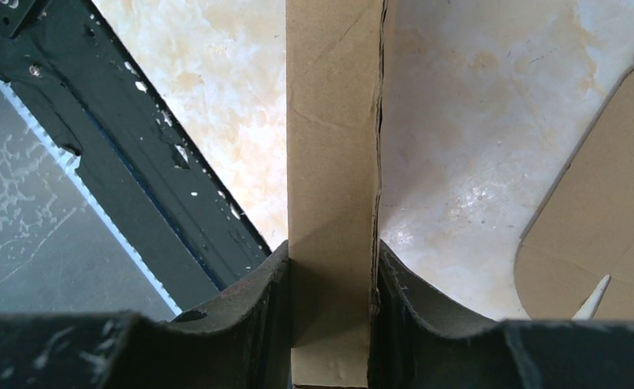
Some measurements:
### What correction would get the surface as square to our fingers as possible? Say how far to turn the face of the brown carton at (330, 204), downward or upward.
Turn it down by 37°

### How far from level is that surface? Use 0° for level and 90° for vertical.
9°

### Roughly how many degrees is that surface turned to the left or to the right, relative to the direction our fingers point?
Left by 8°

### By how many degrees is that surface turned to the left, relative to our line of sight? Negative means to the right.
8

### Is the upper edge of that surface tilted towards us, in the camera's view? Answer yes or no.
Yes

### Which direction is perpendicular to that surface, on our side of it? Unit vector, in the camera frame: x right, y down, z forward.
(-0.18, 0.20, -0.96)

